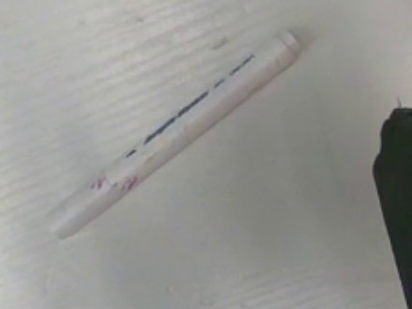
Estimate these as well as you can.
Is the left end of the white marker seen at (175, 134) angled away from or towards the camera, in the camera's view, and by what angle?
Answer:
4 degrees away from the camera
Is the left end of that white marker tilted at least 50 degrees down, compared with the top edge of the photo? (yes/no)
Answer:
No
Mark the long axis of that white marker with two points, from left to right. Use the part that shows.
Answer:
(53, 231) and (296, 39)
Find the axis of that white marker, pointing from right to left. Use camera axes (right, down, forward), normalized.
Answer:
x=-0.78, y=0.62, z=0.05
